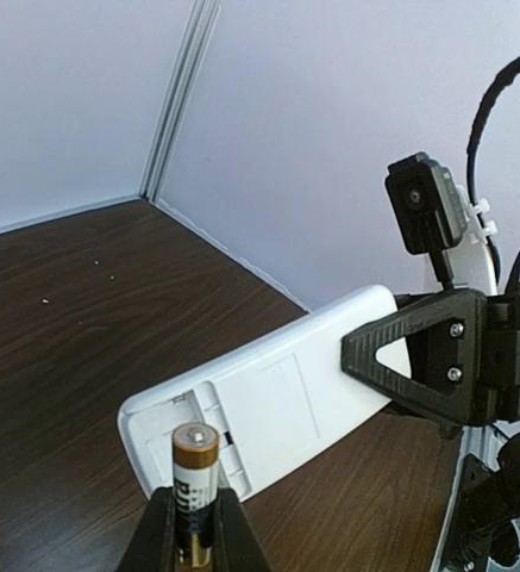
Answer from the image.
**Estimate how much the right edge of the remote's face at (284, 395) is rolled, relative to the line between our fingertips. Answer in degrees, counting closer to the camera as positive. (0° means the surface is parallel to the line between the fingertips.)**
-20

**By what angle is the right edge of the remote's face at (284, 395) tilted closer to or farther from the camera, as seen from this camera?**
34° farther.

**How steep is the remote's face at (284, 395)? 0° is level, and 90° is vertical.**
45°.

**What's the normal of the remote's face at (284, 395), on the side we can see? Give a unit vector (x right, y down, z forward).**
x=0.50, y=-0.11, z=-0.86

